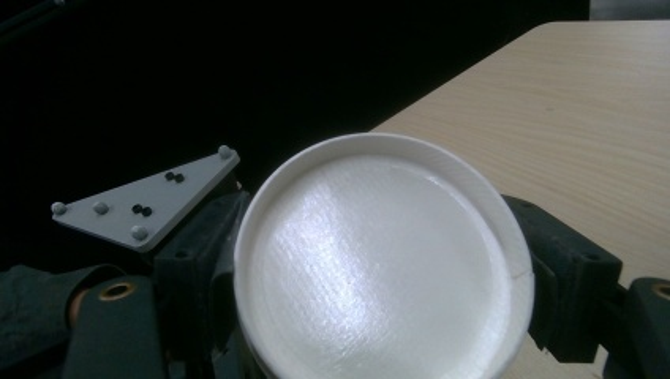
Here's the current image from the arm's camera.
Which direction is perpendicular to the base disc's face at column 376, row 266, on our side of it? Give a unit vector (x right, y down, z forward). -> (0.01, -0.47, -0.88)
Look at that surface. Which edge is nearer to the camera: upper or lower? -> lower
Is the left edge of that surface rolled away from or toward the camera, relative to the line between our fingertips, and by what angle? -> 0°
